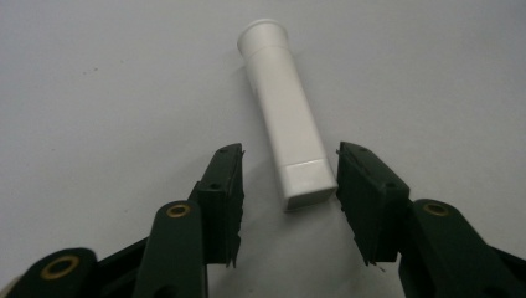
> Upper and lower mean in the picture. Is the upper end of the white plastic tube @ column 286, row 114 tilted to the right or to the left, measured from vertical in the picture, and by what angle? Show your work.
Ends: upper column 258, row 20; lower column 312, row 203
Result: left by 16 degrees
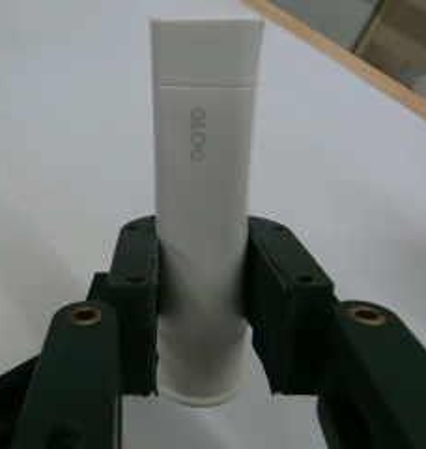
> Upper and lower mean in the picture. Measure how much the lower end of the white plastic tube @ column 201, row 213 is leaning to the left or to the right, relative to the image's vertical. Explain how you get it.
Ends: lower column 199, row 404; upper column 202, row 18
Result: 0 degrees
